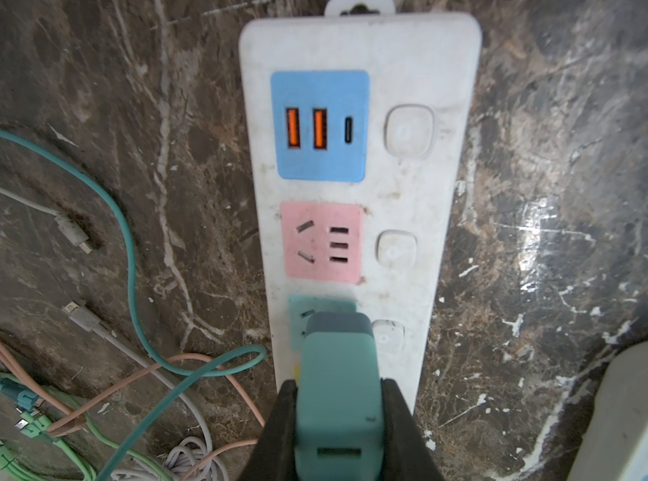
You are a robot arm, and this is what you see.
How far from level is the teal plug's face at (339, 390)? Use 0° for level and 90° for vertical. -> 88 deg
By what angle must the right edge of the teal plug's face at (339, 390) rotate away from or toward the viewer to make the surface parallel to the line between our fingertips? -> Turn it 1 deg toward the viewer
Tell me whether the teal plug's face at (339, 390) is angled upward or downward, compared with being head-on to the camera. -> Up
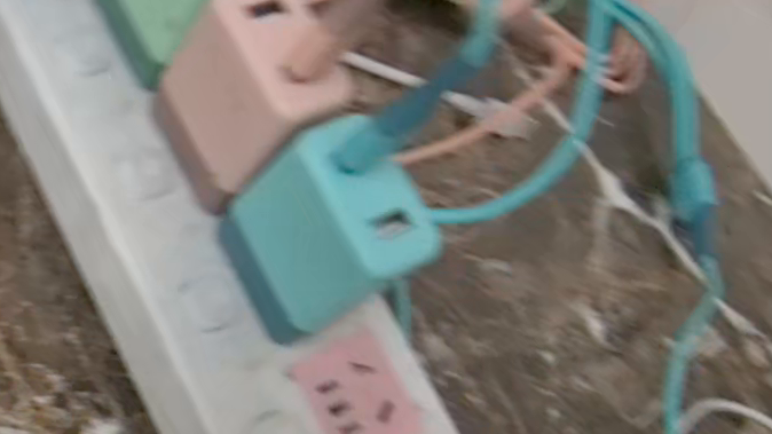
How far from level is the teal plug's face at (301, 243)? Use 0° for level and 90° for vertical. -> 89 deg
